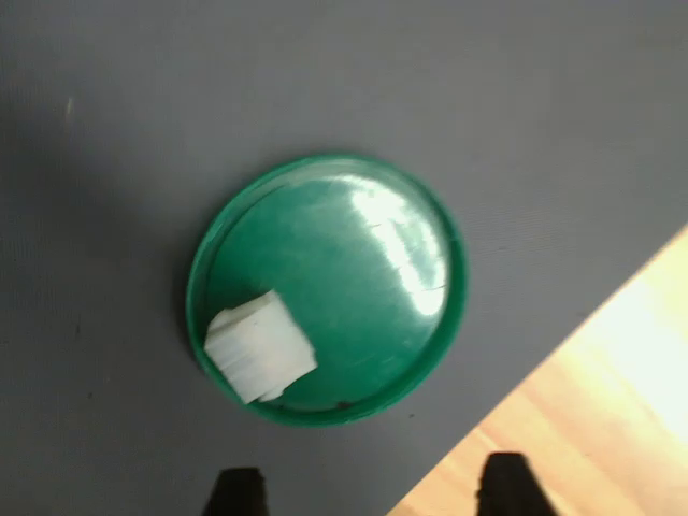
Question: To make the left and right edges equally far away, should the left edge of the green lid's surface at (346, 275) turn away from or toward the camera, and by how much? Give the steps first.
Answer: Normal (right, down, forward): [0.21, 0.30, -0.93]
Result: Turn it away from the camera by 13°

